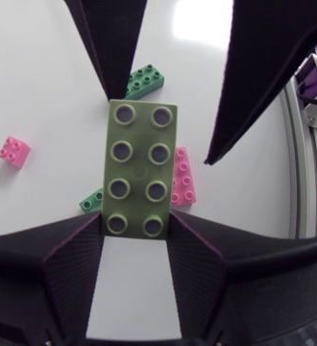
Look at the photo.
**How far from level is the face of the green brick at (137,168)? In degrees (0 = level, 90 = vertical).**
19 degrees

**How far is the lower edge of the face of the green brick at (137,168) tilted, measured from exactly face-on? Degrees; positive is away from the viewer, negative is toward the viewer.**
3

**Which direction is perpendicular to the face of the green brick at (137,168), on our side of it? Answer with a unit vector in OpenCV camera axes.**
[0.07, 0.07, -0.99]

